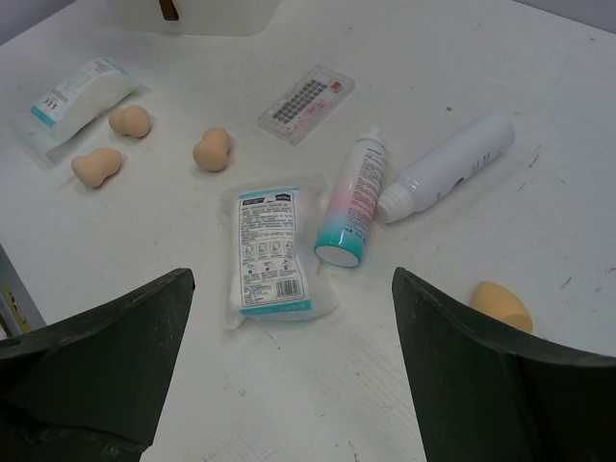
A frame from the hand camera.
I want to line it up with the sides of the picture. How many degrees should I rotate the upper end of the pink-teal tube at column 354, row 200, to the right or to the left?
Turn it 17° left.

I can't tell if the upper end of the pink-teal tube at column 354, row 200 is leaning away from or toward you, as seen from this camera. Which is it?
Away.

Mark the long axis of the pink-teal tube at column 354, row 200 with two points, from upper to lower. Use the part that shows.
column 374, row 133 and column 335, row 265

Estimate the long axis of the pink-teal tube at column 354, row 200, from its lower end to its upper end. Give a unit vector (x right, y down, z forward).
[0.30, -0.86, 0.41]

